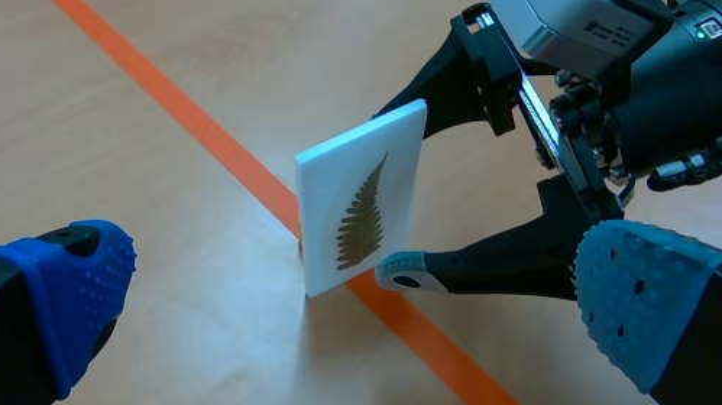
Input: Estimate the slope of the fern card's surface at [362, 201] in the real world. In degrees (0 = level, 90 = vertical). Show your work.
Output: Normal (right, down, forward): (0.50, 0.66, -0.56)
Up: (0.10, -0.59, -0.80)
Result: 83°
